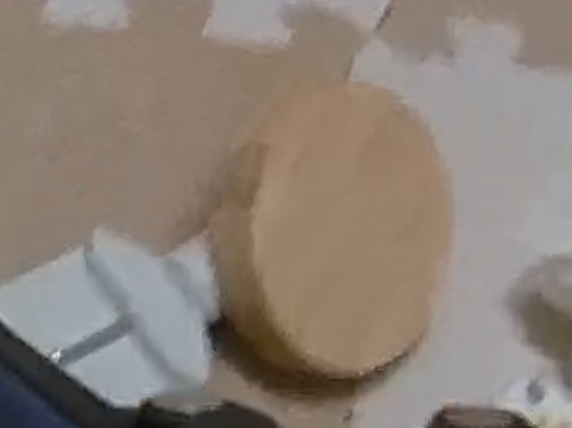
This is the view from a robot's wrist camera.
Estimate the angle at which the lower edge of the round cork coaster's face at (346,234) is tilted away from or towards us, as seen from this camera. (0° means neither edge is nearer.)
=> 5° towards us
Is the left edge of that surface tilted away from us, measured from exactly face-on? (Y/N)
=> N
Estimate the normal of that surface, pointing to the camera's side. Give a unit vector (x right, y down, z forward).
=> [0.62, -0.07, -0.78]
